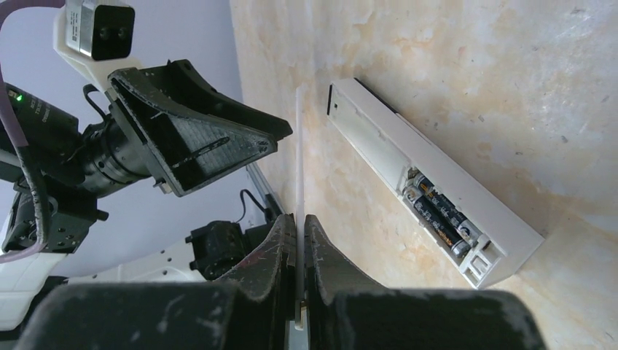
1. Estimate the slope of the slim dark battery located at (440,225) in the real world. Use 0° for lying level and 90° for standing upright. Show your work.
Ends: upper (416,199); lower (465,254)
Axis, lower to upper (right, down, forward): [-0.38, -0.63, 0.68]
Up: [-0.92, 0.22, -0.32]
Result: 1°
